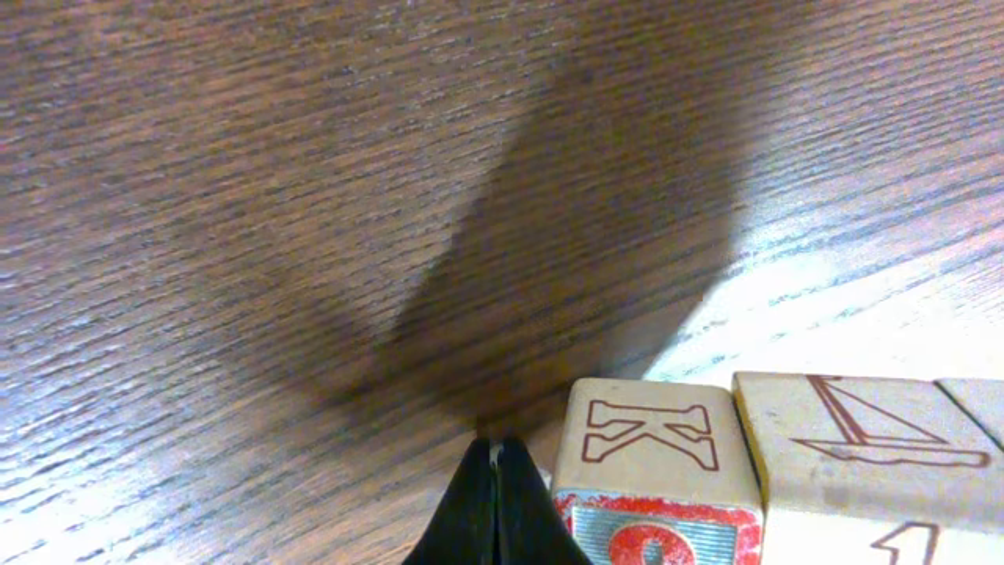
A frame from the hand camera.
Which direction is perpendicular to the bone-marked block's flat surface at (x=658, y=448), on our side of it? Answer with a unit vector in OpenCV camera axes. [-0.03, -0.91, -0.41]
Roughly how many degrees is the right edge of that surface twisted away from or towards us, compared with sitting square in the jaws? 2° towards us.
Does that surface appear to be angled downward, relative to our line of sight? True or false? False.
